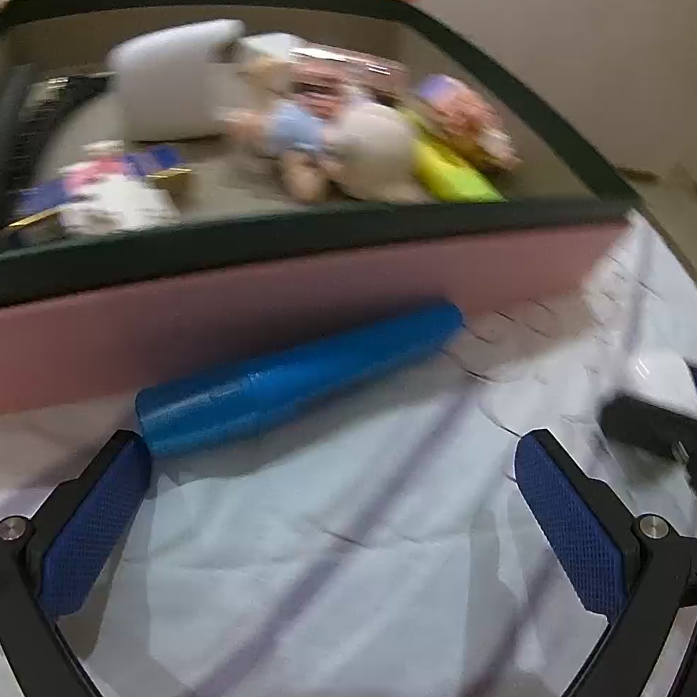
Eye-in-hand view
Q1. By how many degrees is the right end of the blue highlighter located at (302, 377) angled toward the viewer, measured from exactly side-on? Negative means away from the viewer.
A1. -22

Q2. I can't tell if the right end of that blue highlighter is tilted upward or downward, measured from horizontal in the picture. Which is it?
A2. up

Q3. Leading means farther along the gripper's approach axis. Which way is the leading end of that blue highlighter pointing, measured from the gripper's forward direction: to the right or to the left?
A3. right

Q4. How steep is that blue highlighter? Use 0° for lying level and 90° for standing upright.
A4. 1 deg

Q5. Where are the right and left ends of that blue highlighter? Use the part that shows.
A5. (462, 315) and (141, 433)

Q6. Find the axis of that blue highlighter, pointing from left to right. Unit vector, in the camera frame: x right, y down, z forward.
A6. (0.84, -0.31, 0.44)

